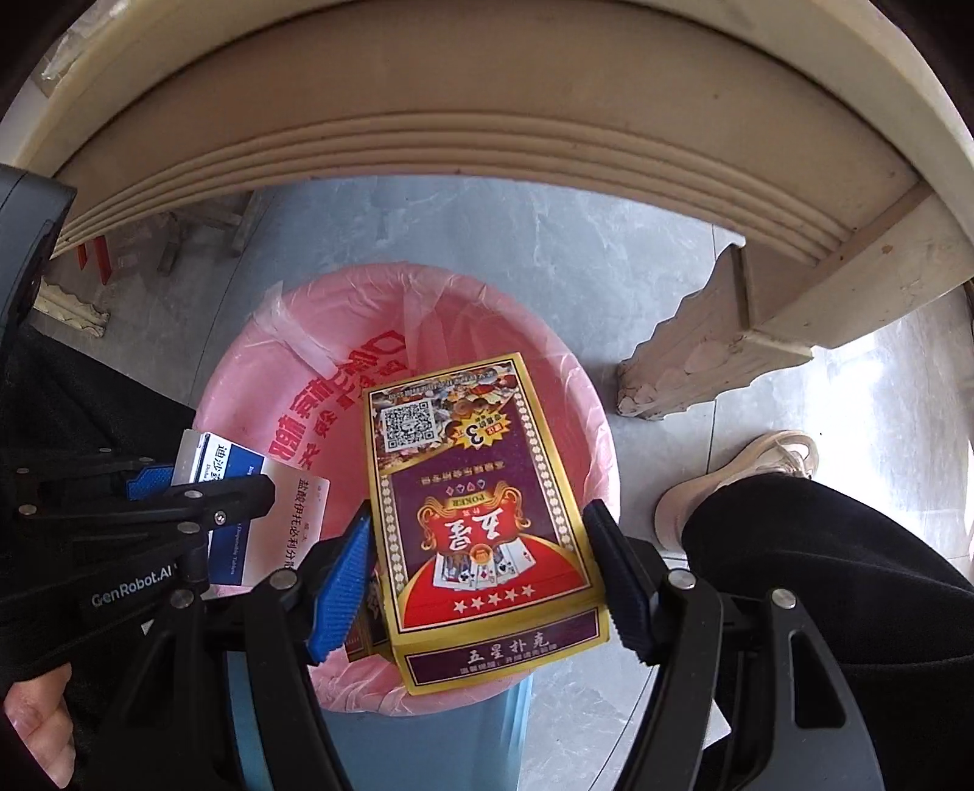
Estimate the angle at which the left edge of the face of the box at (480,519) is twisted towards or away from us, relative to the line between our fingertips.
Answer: 1° away
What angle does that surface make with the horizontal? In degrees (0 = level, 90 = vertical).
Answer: 23°
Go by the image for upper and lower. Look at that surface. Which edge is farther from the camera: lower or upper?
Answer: upper
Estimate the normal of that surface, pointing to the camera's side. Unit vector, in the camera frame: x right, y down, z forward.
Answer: x=-0.01, y=-0.57, z=-0.82
